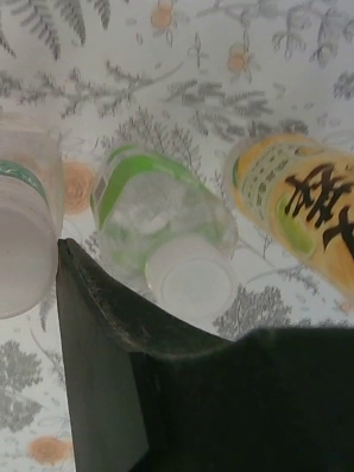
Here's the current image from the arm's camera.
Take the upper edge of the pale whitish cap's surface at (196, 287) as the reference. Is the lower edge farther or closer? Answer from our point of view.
Farther
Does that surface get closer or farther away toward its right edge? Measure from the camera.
Farther away
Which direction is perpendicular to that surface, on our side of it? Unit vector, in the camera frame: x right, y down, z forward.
x=0.19, y=0.38, z=-0.91
